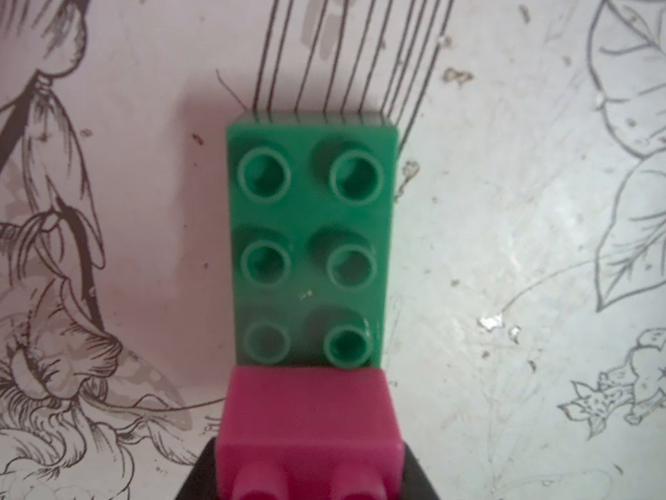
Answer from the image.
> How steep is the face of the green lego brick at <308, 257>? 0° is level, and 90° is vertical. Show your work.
Normal (right, down, forward): [0.03, 0.33, -0.94]
Up: [-0.01, 0.39, -0.92]
Result: 4 degrees
